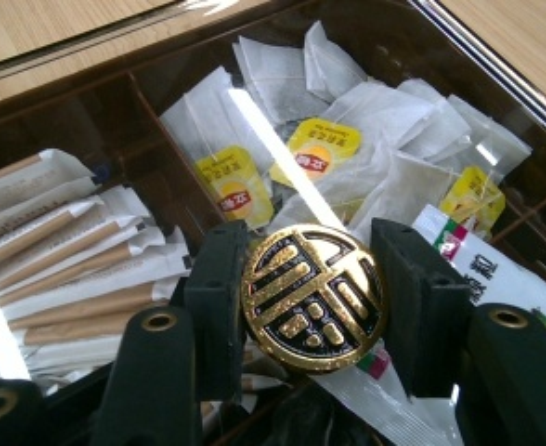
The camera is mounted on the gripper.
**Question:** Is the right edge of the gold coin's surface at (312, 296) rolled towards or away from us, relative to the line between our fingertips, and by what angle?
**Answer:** 0 degrees.

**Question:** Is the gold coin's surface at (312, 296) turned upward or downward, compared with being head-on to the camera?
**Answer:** Up.

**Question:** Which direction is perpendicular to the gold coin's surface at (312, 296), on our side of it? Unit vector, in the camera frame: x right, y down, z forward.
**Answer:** [0.00, -0.41, -0.91]

